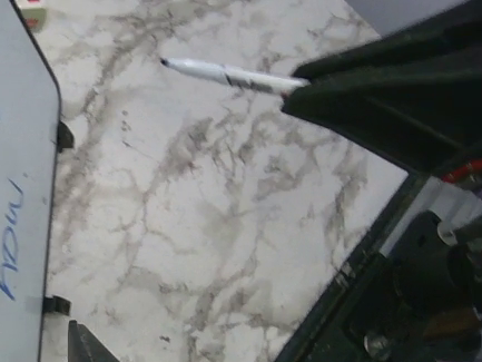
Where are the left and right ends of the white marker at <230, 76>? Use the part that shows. <161, 61> and <304, 91>
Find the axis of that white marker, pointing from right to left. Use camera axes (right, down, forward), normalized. x=-0.94, y=-0.27, z=-0.19
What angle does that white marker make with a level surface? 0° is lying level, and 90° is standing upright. 17°
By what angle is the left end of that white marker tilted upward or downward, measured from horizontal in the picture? 12° upward
